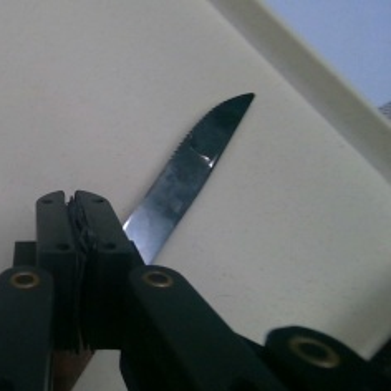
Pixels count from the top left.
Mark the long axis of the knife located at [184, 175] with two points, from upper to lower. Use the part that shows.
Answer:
[240, 88] and [133, 253]
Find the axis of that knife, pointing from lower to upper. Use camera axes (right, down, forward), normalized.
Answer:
x=0.39, y=-0.69, z=0.62
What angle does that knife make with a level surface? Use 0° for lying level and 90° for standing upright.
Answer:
0°
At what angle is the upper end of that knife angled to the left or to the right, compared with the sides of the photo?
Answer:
Right by 33°
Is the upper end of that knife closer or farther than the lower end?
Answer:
Farther
